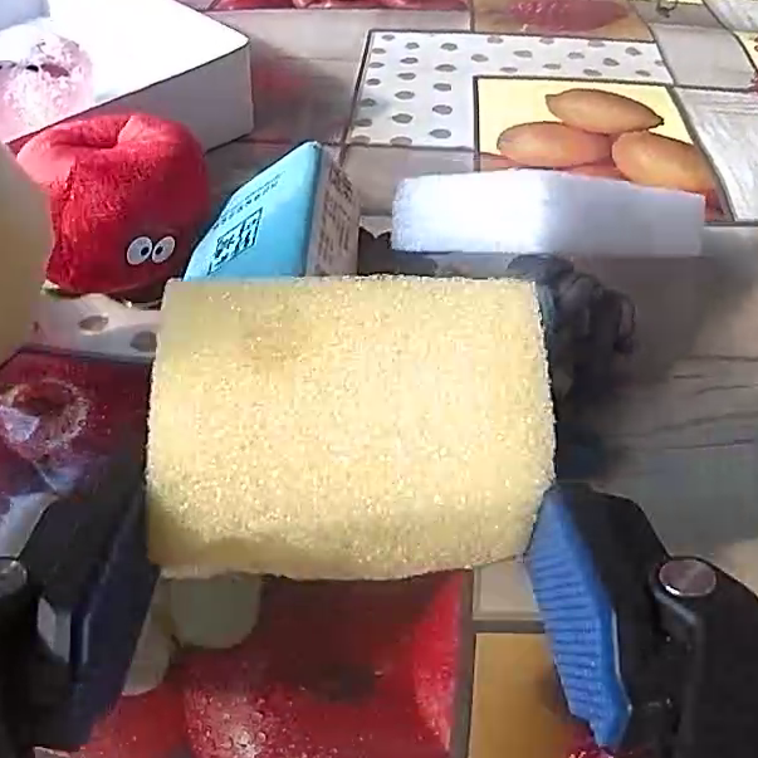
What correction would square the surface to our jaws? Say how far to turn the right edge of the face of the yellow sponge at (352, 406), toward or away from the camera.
Turn it away from the camera by 4 degrees
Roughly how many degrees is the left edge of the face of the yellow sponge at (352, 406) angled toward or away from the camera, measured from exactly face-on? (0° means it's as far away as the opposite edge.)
Away by 4 degrees
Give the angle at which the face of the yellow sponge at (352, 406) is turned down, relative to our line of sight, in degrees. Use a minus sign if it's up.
-20
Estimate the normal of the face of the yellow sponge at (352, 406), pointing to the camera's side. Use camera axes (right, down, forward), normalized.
x=-0.04, y=-0.37, z=-0.93
